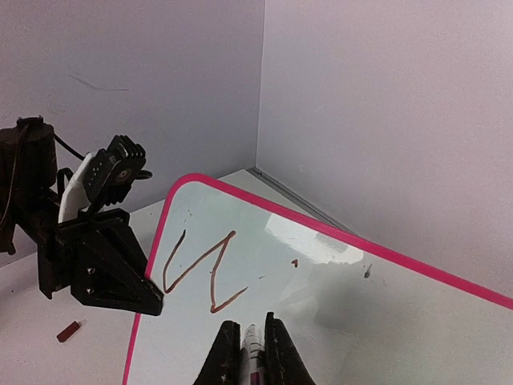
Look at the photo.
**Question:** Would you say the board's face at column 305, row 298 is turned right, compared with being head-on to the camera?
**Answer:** Nope

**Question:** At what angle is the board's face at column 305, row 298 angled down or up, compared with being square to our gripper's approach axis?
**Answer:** 33° up

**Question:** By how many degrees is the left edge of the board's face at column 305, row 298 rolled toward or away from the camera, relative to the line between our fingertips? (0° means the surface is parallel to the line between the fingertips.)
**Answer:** 25° away from the camera

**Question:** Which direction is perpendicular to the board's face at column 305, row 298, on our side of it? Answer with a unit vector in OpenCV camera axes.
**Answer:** [-0.40, -0.11, -0.91]

